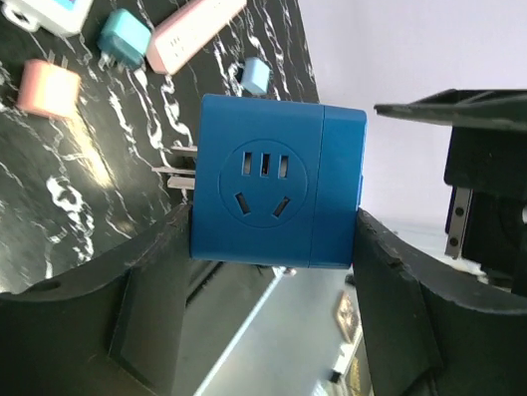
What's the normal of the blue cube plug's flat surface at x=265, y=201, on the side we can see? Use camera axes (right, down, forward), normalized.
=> [0.00, 0.08, -1.00]
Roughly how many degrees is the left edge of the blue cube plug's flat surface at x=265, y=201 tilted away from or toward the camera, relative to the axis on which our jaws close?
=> Toward by 2 degrees
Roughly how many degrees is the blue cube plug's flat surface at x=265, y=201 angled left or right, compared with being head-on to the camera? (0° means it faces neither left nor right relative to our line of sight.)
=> Right by 1 degree
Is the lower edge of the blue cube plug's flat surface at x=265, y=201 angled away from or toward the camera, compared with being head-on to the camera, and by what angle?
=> Away by 5 degrees
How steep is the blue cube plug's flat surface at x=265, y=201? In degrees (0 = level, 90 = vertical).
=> 55 degrees
